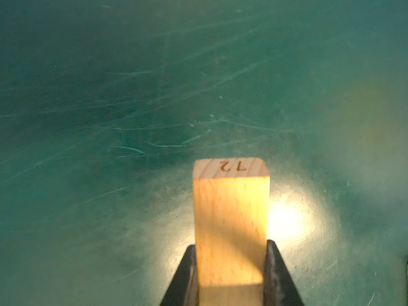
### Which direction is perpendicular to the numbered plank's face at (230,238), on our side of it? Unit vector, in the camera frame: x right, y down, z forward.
x=-0.08, y=0.32, z=-0.94

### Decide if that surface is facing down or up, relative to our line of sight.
down

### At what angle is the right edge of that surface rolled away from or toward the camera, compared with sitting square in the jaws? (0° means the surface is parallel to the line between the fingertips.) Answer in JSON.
{"direction": "none", "degrees": 0}

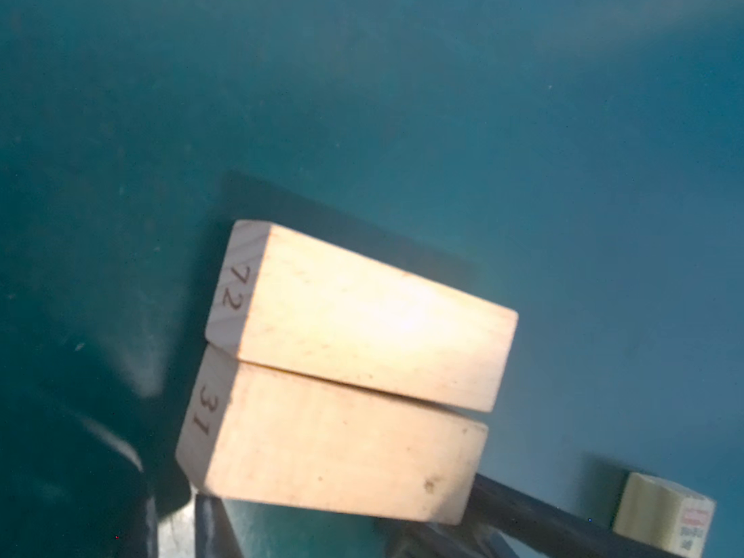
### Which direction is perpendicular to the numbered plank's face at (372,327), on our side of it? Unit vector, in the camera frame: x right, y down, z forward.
x=0.69, y=0.14, z=-0.71

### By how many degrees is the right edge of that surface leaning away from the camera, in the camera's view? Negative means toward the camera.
44

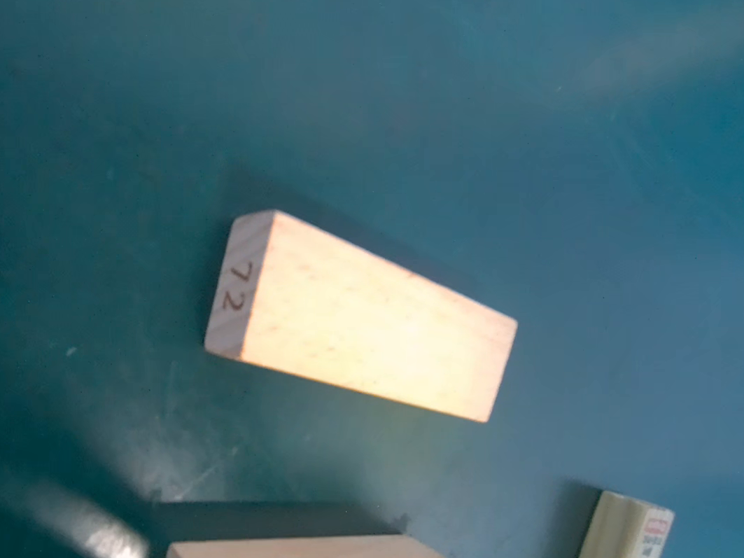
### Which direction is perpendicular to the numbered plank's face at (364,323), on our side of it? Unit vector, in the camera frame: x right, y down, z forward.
x=0.71, y=0.03, z=-0.71

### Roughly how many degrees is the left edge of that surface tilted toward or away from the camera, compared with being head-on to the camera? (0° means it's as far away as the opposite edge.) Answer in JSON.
{"direction": "toward", "degrees": 45}

